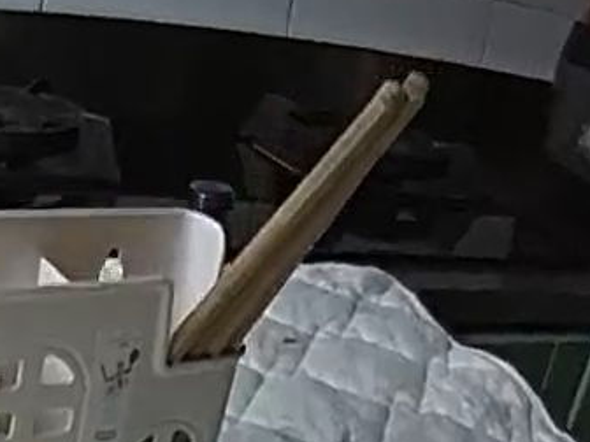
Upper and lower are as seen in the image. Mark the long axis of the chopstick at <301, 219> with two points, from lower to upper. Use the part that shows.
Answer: <181, 367> and <419, 72>
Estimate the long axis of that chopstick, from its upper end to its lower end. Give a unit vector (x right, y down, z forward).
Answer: (-0.55, 0.69, 0.47)
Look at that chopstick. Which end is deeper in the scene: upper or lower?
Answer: the lower end
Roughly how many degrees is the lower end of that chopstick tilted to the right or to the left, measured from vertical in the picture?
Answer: 39 degrees to the left
